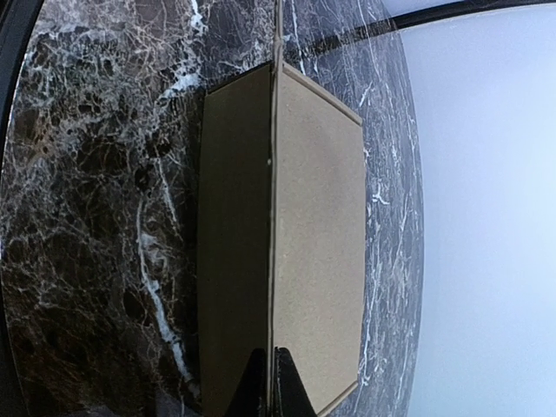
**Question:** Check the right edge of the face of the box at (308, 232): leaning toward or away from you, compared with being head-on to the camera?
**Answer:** away

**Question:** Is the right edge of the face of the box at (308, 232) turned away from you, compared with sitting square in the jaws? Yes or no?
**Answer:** yes

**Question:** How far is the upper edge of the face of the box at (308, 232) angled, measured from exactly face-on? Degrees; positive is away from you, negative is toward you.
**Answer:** 0

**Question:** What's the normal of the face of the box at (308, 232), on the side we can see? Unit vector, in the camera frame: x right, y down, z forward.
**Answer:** [0.77, -0.05, -0.63]

